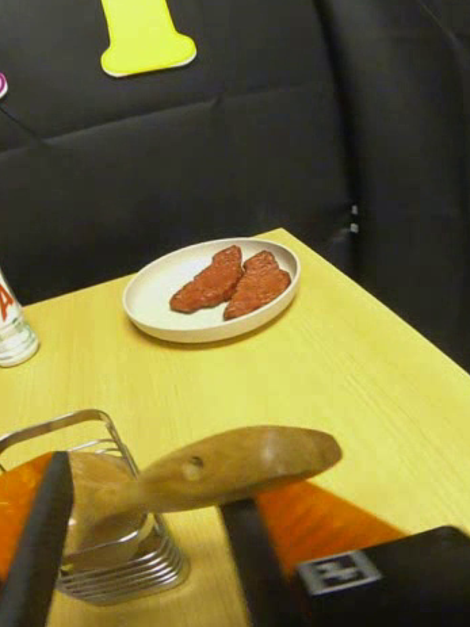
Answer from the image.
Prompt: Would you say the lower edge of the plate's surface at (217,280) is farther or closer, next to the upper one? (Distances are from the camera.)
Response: closer

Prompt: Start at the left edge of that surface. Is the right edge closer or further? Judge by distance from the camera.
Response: closer

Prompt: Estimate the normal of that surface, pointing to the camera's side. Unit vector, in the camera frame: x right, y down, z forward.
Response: (-0.30, -0.77, -0.56)

